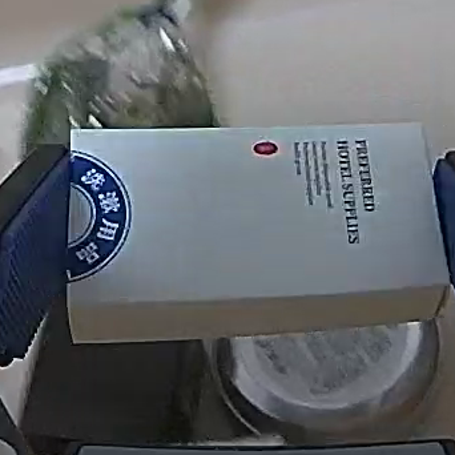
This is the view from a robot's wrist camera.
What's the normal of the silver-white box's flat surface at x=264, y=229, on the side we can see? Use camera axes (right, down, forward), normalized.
[0.00, -0.32, -0.95]
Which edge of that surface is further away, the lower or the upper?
The upper edge
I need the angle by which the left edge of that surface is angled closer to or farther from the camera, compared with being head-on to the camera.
Closer to the camera by 2°
